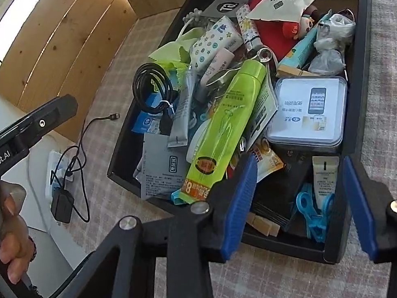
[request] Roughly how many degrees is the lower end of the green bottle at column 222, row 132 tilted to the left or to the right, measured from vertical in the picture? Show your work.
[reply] Ends: lower column 191, row 204; upper column 257, row 60
Result: 25 degrees to the left
